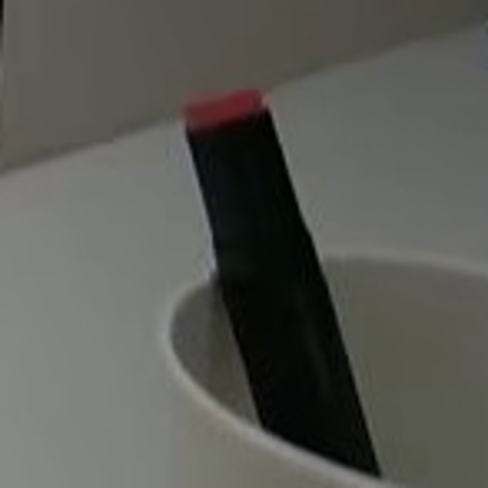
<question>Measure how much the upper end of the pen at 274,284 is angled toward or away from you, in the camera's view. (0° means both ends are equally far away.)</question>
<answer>7° toward</answer>
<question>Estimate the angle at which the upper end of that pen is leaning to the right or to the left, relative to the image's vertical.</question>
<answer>16° left</answer>
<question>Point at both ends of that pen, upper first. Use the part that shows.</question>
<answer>219,96 and 332,482</answer>
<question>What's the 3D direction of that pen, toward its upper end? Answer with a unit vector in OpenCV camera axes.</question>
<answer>[-0.25, -0.96, -0.10]</answer>
